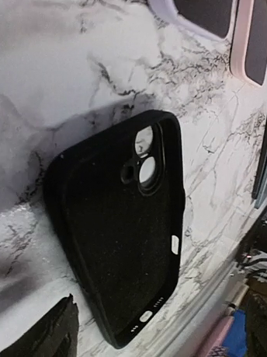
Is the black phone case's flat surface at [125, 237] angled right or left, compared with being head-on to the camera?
Right.
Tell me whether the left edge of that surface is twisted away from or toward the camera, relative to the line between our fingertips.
Toward.
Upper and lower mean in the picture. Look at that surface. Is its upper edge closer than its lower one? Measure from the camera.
Yes.
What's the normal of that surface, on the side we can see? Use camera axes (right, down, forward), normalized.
(0.77, 0.27, -0.58)
